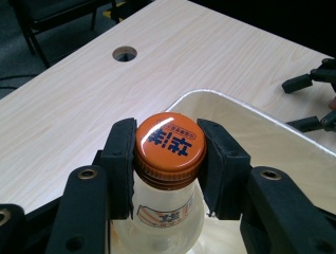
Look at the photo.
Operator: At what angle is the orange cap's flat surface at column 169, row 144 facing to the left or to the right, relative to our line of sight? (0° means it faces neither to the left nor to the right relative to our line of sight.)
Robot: Right by 6 deg
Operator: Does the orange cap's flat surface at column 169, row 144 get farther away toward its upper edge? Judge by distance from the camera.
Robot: Yes
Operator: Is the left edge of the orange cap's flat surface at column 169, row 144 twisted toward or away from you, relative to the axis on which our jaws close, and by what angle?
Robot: Toward by 1 deg
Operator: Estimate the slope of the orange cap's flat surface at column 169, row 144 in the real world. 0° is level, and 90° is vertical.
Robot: 9 deg
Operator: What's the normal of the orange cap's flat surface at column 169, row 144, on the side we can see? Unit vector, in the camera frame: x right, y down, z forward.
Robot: (0.08, -0.68, -0.73)
